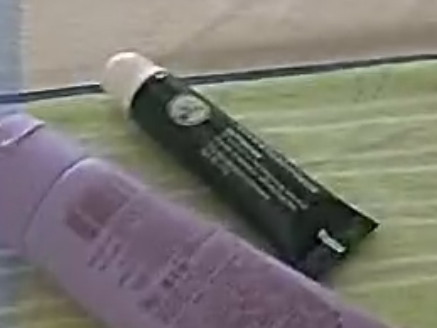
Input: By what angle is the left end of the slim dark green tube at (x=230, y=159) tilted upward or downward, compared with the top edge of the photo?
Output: up by 40°
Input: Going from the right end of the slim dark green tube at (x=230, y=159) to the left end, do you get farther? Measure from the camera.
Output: yes
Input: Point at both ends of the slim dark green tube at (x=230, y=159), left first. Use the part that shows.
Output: (x=109, y=59) and (x=350, y=261)
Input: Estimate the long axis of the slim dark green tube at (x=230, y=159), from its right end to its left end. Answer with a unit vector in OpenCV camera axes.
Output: x=-0.71, y=-0.59, z=0.38
